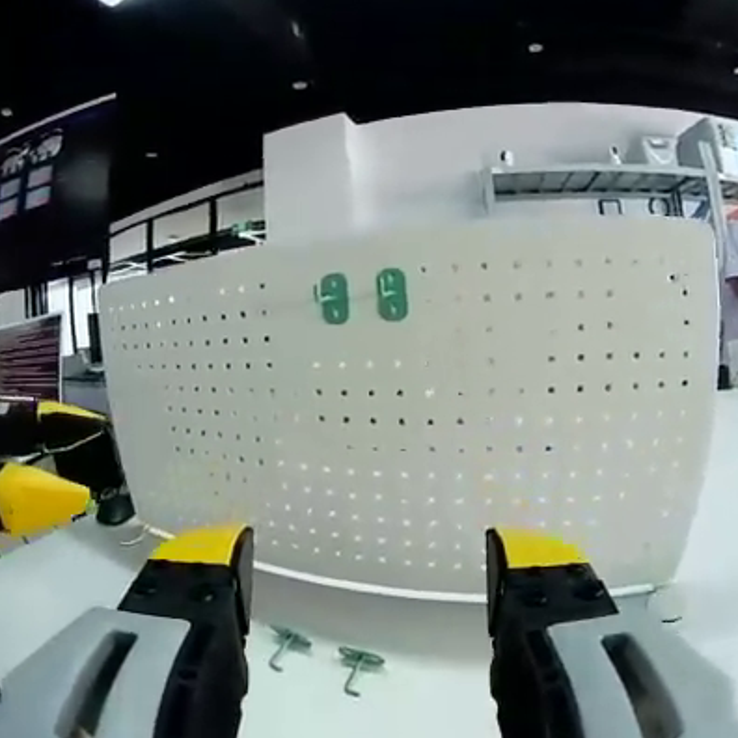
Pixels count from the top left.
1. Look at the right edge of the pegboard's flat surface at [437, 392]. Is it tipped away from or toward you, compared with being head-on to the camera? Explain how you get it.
Normal (right, down, forward): [-0.30, 0.18, -0.94]
Result: toward me
